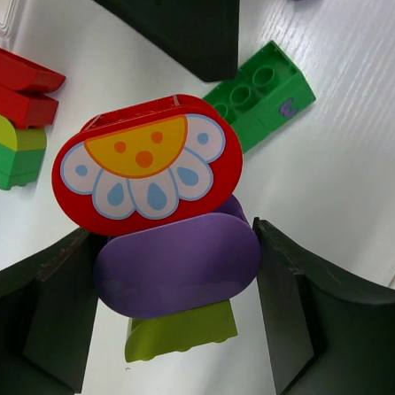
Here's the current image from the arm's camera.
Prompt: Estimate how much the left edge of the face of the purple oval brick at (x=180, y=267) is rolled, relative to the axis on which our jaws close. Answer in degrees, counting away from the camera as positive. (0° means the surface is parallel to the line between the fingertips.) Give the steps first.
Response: Normal (right, down, forward): (0.12, 0.35, -0.93)
Line between the fingertips: (1.00, -0.01, 0.01)
Result: -6

